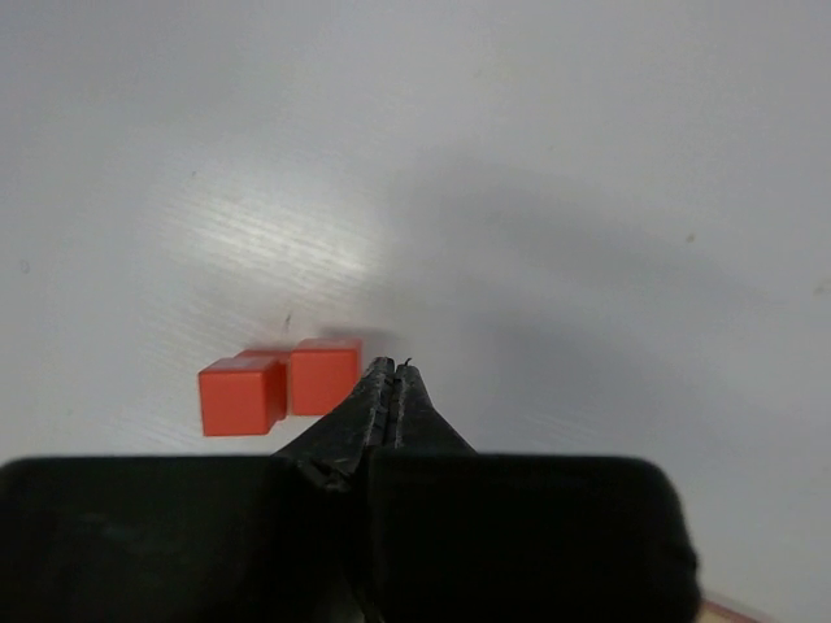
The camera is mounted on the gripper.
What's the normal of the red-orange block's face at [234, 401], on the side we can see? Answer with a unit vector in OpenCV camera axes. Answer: x=0.05, y=0.09, z=-0.99
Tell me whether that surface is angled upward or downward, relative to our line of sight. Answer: Downward
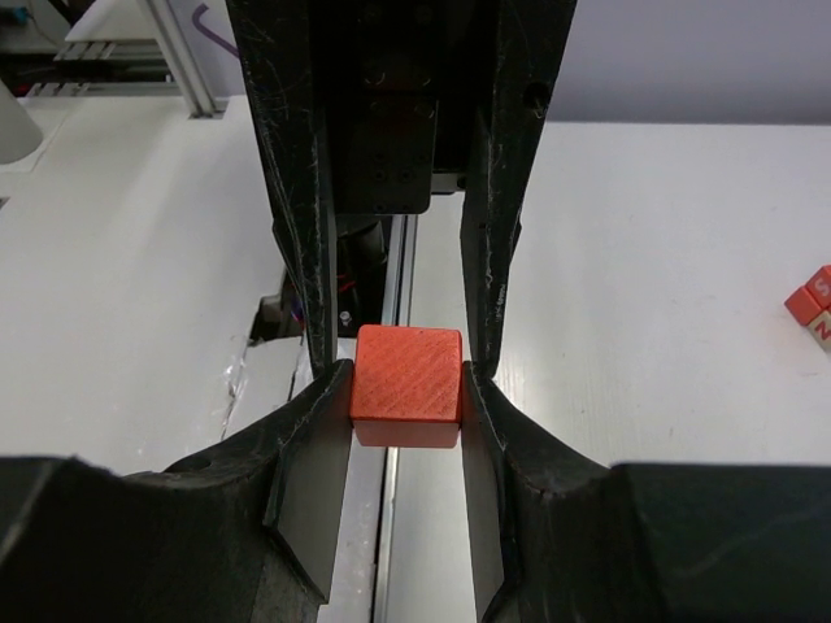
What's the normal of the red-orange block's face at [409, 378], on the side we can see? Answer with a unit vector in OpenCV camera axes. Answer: x=0.02, y=-0.50, z=-0.87
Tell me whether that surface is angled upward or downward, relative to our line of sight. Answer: Upward
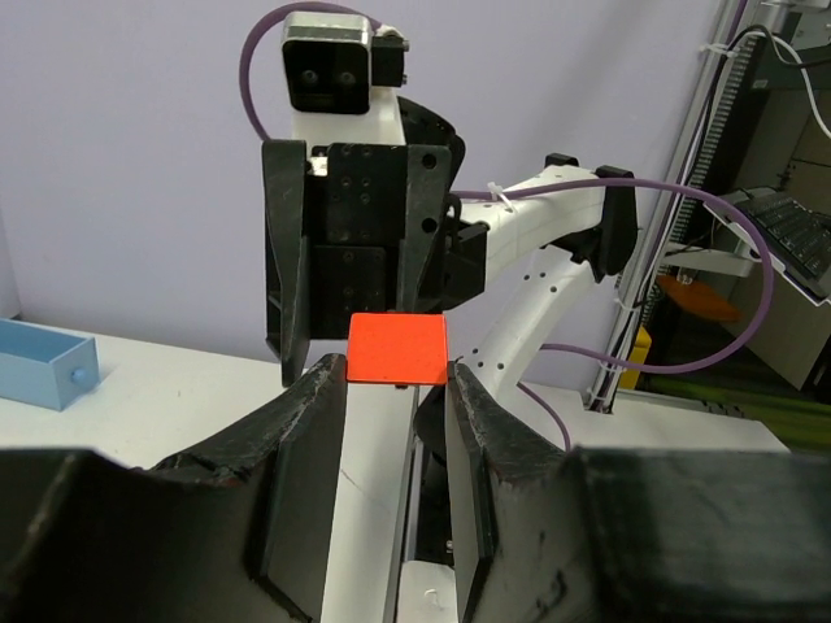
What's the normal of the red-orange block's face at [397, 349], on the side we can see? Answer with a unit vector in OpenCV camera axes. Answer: x=0.02, y=-0.67, z=-0.74
